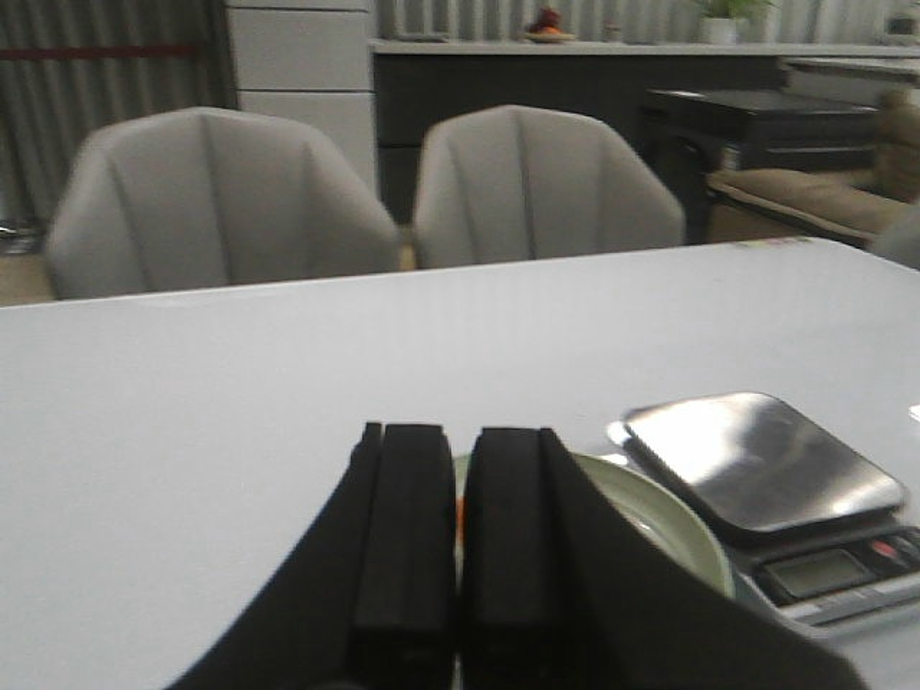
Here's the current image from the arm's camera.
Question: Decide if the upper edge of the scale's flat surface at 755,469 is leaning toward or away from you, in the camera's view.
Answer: Away from me.

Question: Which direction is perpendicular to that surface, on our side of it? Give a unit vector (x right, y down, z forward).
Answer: [0.03, -0.90, -0.44]

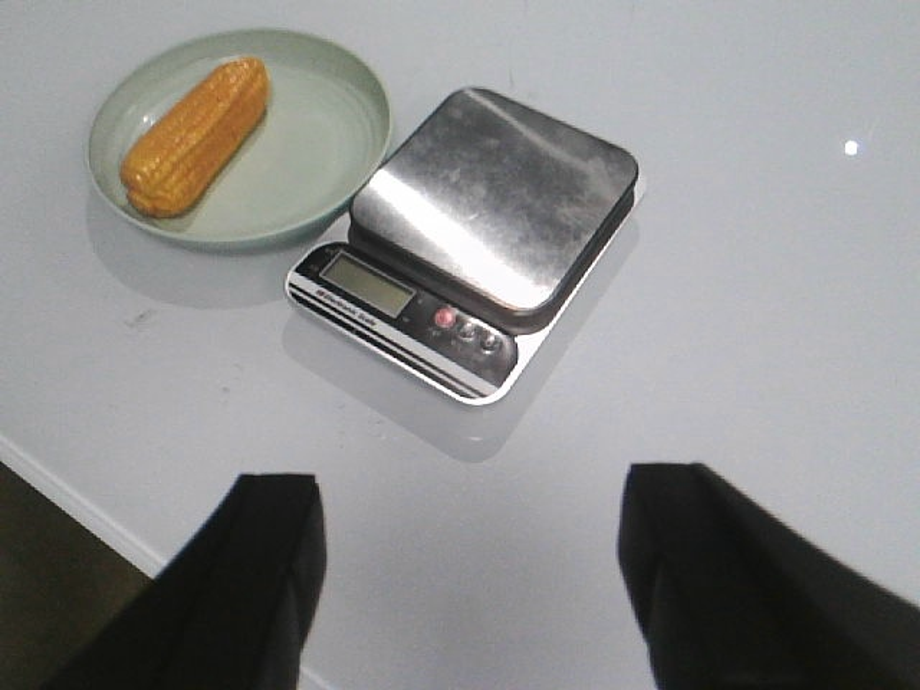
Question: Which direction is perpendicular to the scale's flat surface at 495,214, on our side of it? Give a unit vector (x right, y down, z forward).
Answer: [0.00, -0.52, -0.85]

